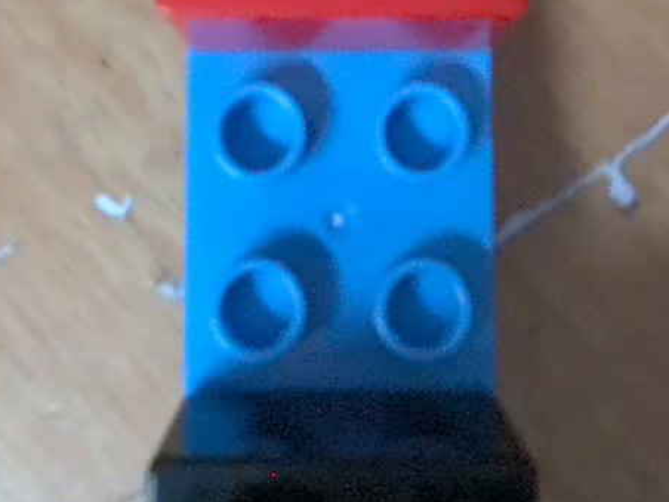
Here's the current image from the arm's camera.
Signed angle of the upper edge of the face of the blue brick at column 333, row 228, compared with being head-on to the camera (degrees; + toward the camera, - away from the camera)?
4
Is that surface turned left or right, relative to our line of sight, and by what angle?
Right by 1°.
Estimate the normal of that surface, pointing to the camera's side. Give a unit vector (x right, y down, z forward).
x=0.02, y=0.09, z=-1.00
